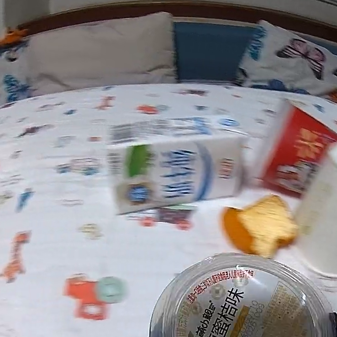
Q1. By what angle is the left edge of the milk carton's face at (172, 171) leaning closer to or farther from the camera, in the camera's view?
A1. closer by 13 deg

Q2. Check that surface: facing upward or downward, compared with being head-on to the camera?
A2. down

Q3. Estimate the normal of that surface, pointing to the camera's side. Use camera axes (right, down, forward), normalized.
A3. [0.18, 0.55, -0.81]

